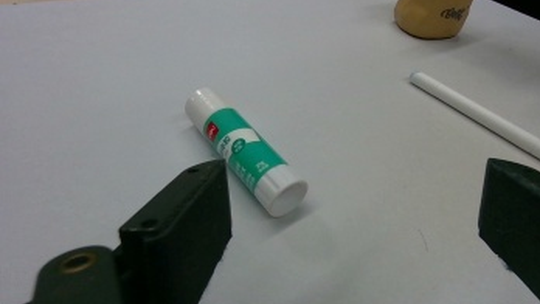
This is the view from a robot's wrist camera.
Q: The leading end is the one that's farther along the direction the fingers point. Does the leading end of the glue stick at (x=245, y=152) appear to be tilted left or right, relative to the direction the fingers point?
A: left
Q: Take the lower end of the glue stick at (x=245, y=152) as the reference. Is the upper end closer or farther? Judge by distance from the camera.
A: farther
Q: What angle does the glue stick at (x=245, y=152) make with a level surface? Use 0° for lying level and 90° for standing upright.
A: 2 degrees
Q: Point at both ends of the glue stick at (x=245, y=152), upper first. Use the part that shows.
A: (x=193, y=92) and (x=294, y=208)
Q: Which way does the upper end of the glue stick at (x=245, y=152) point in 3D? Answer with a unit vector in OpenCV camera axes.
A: (-0.56, -0.61, 0.56)
